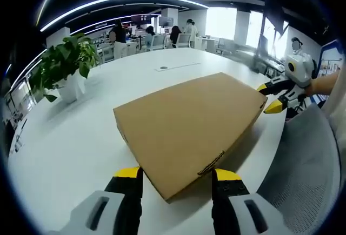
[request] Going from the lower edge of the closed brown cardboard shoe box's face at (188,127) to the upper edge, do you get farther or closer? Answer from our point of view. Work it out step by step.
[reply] Normal (right, down, forward): x=0.01, y=-0.72, z=-0.70
Result: Farther
